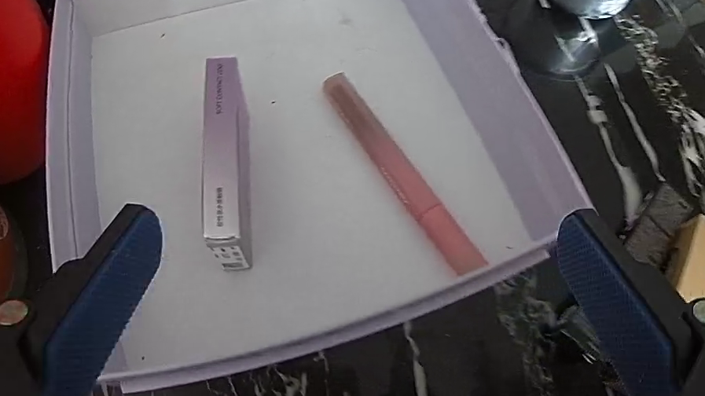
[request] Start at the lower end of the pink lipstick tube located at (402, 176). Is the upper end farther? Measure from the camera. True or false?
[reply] true
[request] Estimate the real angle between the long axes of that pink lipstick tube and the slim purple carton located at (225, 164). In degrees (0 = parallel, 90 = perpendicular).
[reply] 24 degrees
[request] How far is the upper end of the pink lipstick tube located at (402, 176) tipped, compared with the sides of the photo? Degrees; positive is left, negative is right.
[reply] 37
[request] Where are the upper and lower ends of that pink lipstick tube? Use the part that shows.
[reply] (329, 77) and (476, 274)
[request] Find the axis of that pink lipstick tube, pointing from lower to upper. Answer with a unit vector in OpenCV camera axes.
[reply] x=-0.54, y=-0.80, z=0.26
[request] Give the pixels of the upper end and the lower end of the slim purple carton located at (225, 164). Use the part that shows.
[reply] (224, 57) and (231, 271)
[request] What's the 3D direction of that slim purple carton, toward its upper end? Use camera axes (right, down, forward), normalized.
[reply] x=-0.15, y=-0.94, z=0.31
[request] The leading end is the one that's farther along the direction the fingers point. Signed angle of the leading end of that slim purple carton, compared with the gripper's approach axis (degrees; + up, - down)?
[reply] 41
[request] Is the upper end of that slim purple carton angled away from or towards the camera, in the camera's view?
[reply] away
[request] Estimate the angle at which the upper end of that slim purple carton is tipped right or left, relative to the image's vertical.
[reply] left by 2 degrees
